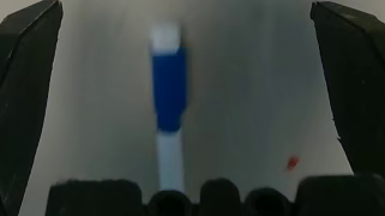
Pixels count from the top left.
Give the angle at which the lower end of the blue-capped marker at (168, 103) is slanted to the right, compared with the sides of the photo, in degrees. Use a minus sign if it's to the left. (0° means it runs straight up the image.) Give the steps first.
Ends: lower (169, 191); upper (167, 22)
Result: 1
